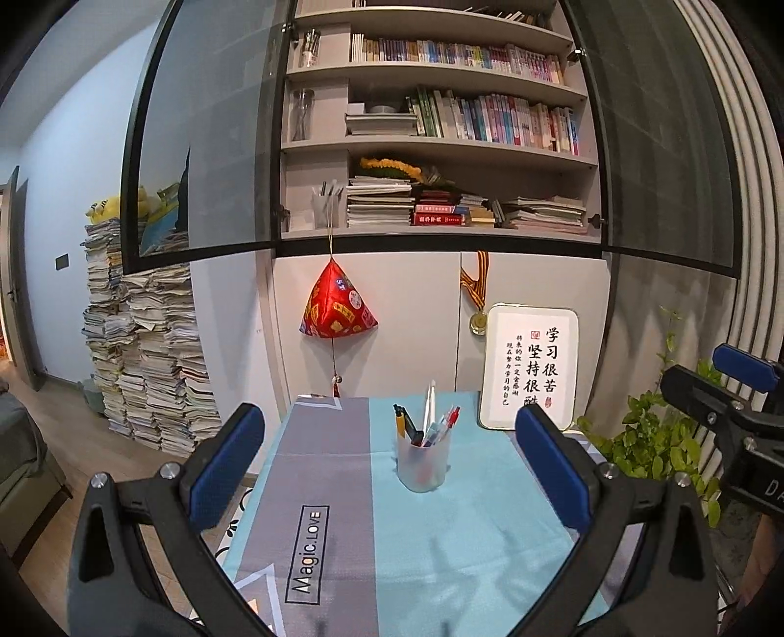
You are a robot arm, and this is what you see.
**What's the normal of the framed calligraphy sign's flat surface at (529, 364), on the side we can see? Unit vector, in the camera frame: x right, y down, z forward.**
(-0.25, -0.17, -0.95)

